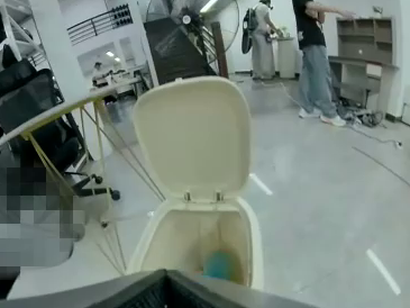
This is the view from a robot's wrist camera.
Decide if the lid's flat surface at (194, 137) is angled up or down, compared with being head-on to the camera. Down.
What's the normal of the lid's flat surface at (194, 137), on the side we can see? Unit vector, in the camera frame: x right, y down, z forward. x=-0.04, y=0.54, z=-0.84
